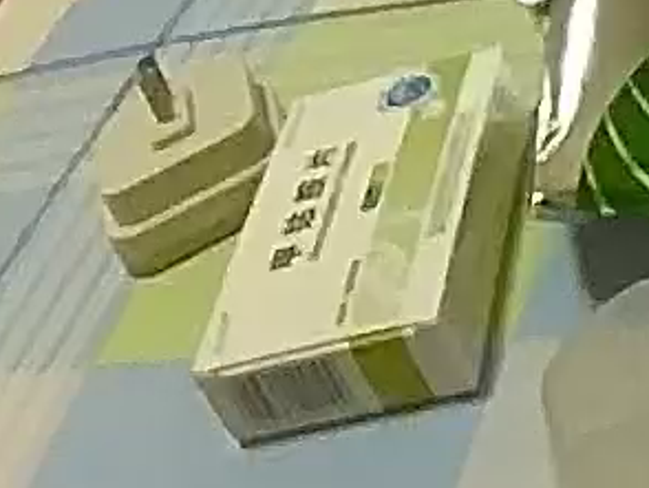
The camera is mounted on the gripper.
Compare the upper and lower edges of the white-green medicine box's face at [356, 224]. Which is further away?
upper

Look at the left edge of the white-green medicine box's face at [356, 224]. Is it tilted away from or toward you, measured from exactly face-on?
away

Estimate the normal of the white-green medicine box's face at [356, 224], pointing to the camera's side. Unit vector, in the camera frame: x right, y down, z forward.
x=-0.41, y=-0.75, z=-0.52

